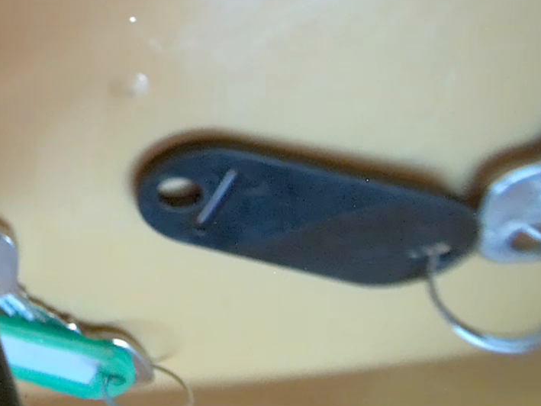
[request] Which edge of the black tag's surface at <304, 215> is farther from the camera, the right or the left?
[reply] right
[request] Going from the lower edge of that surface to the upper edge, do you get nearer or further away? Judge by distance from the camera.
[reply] nearer
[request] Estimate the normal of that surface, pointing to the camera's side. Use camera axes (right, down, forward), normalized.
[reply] [0.25, 0.77, -0.59]
